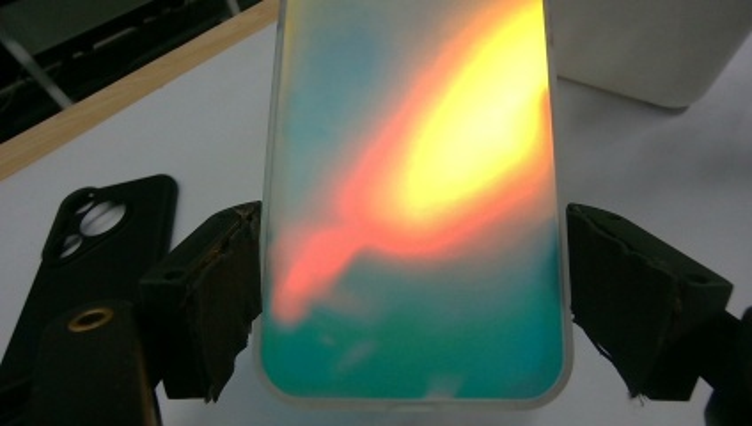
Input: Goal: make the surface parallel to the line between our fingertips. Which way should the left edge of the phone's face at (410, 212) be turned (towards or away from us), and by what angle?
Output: turn it 2 degrees towards us
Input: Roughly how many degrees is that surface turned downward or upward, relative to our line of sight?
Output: 8 degrees upward
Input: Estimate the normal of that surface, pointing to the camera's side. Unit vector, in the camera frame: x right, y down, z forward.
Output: [-0.04, -0.14, -0.99]
